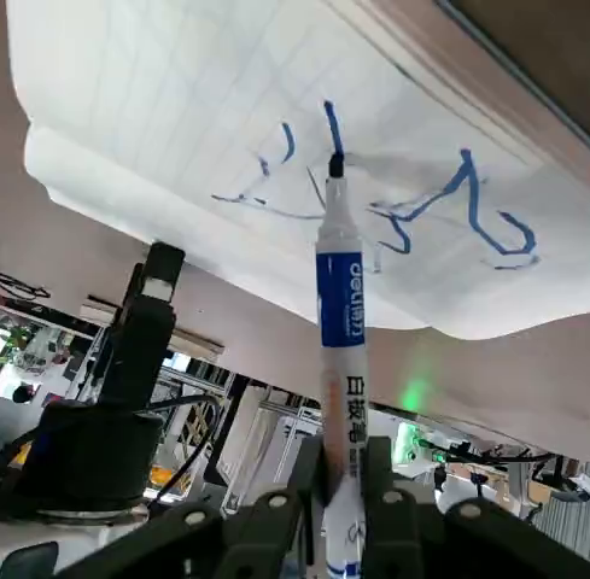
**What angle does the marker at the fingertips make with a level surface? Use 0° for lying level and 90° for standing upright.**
62°

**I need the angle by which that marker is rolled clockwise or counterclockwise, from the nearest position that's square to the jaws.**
Counterclockwise by 1°

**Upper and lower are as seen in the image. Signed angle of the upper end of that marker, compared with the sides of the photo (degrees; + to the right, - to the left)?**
-2

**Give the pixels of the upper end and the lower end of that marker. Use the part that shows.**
(335,151) and (348,577)

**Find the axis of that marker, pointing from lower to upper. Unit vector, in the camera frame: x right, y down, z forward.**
(-0.03, -1.00, -0.06)

